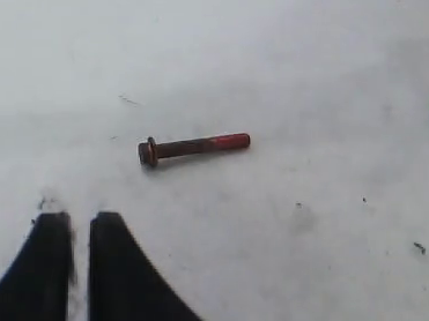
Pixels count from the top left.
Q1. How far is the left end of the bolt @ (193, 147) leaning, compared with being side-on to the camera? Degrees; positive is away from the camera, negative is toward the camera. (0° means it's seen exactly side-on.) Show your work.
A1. Ends: left (139, 154); right (250, 139)
Axis, right to left (right, down, forward): x=-0.97, y=0.15, z=-0.21
Result: -10

